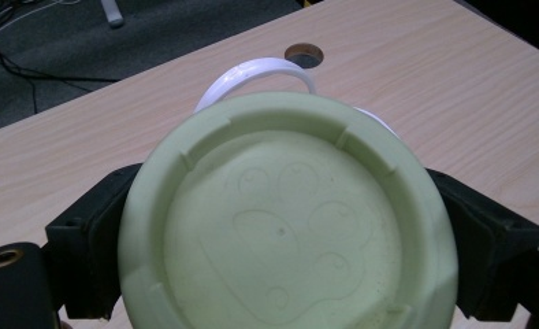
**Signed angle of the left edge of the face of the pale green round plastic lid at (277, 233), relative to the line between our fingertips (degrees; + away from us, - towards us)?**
1

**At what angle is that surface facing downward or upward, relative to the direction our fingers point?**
35° upward

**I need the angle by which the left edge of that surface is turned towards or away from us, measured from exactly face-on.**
5° towards us

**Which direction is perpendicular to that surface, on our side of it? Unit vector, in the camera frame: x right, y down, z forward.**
[0.06, -0.31, -0.95]

